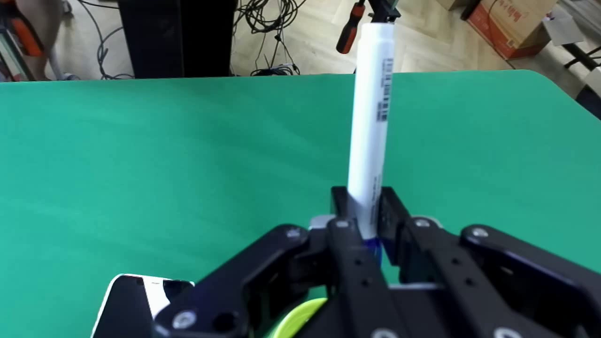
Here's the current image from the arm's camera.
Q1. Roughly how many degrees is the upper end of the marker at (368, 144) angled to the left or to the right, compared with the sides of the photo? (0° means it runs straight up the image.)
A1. To the right by 4 deg

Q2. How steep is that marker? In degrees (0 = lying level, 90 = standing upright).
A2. 50 deg

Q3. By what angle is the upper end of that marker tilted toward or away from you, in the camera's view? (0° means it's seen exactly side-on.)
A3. Toward me by 14 deg

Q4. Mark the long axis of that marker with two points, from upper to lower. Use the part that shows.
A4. (377, 23) and (360, 258)

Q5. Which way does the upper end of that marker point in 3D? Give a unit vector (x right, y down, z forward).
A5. [0.01, -0.95, -0.30]

